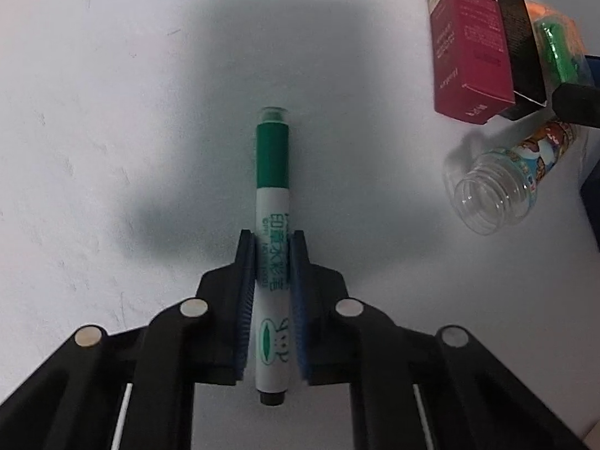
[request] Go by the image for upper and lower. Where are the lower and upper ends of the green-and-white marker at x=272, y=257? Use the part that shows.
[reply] x=271, y=405 and x=273, y=107
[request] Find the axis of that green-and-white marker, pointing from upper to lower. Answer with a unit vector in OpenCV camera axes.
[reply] x=0.01, y=1.00, z=-0.05
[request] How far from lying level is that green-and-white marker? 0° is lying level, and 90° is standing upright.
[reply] 0°
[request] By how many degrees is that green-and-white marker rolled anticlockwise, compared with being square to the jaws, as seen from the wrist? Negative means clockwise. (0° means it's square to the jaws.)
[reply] 0
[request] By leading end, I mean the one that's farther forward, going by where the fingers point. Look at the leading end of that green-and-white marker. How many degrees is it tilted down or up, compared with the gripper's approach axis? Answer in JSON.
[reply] {"direction": "up", "degrees": 61}
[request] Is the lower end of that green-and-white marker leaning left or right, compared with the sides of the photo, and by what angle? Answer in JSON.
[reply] {"direction": "none", "degrees": 0}
